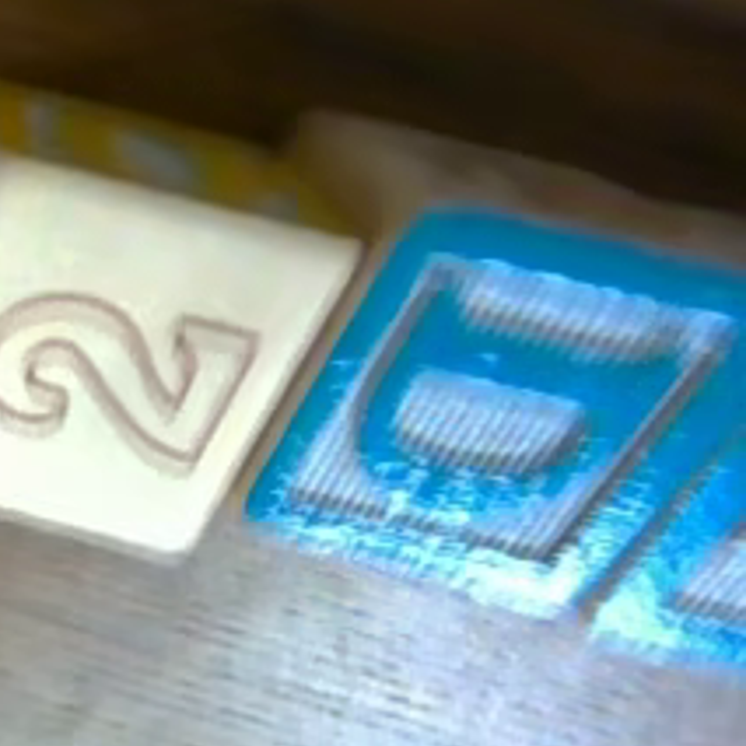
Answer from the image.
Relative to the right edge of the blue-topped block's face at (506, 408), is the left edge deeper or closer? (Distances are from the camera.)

Closer

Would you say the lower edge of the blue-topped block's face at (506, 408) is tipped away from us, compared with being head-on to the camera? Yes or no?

Yes

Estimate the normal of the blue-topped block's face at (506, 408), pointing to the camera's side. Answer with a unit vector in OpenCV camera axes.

x=0.29, y=0.42, z=-0.86

